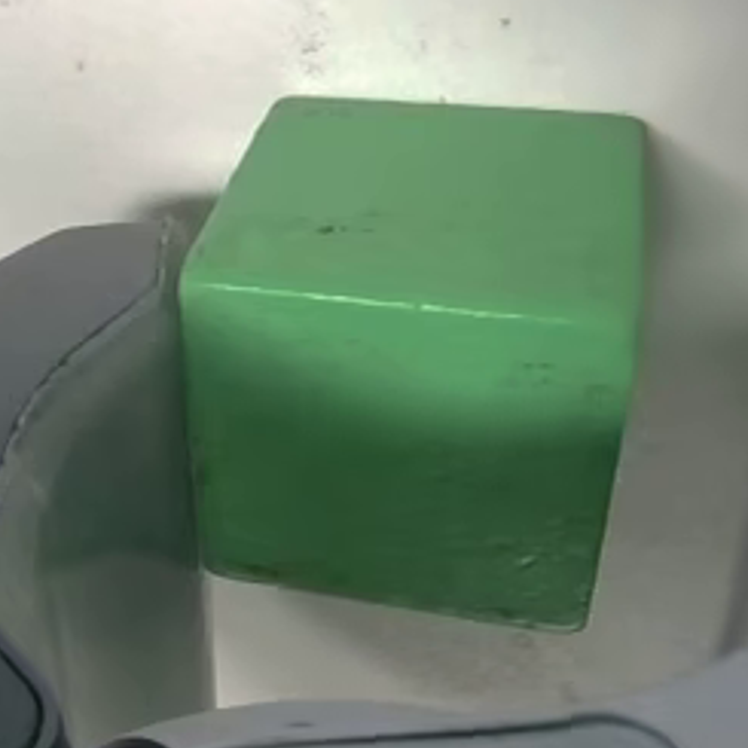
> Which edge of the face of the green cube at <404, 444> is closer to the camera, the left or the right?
Right.
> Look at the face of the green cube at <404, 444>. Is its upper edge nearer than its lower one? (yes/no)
Yes.
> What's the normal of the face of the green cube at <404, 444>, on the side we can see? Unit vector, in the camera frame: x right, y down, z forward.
[-0.18, 0.52, -0.84]
